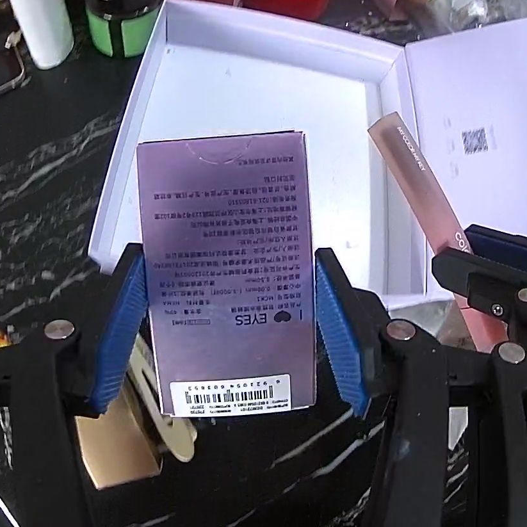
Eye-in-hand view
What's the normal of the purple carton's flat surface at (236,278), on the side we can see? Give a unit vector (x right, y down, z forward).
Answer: (0.10, 0.18, -0.98)
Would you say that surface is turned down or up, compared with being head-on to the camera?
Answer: down
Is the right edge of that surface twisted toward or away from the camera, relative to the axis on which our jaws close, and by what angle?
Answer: 0 deg
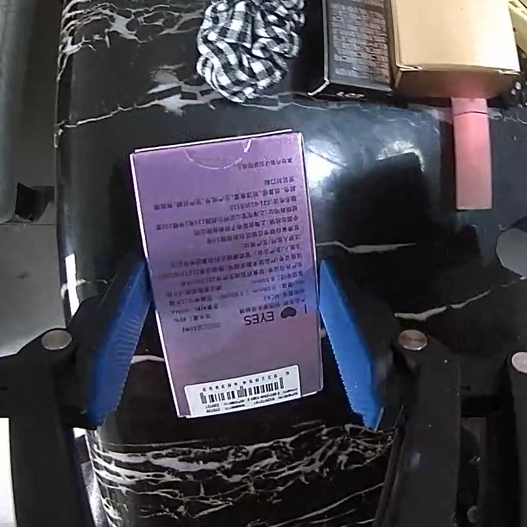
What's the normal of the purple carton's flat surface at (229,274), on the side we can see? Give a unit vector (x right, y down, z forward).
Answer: (0.22, 0.21, -0.95)
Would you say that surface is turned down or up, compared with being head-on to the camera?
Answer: down
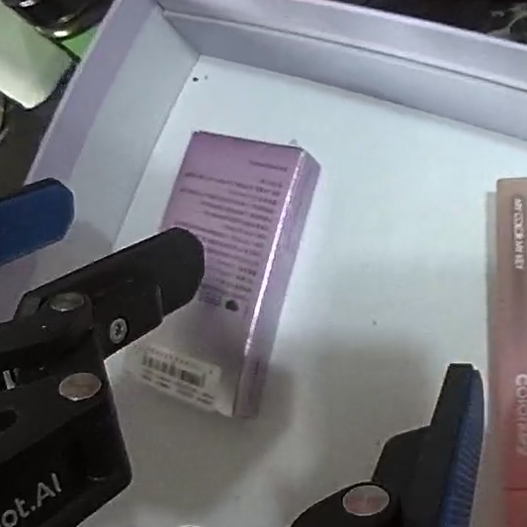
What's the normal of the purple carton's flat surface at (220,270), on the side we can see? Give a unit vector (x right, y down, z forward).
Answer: (-0.47, -0.20, -0.86)
